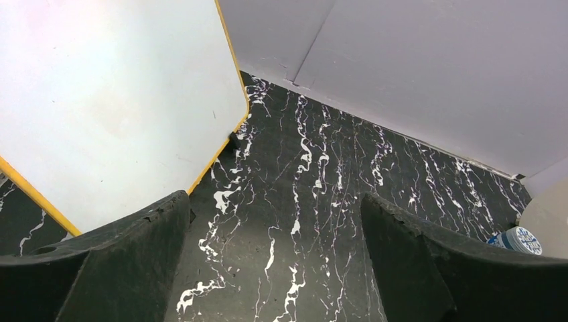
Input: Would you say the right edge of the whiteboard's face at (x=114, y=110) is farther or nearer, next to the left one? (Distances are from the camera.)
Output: Farther
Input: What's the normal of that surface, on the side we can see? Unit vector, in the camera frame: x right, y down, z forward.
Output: (0.92, 0.05, -0.39)
